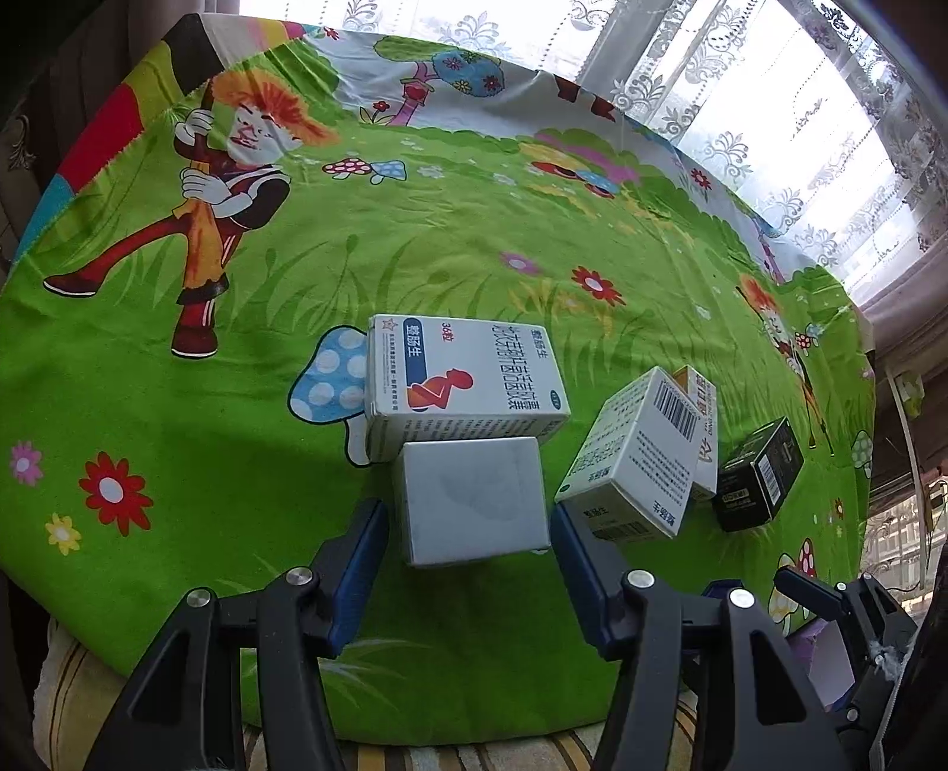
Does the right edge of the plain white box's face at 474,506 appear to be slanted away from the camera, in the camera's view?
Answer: Yes
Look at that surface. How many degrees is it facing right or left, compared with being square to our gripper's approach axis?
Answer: Right by 18 degrees
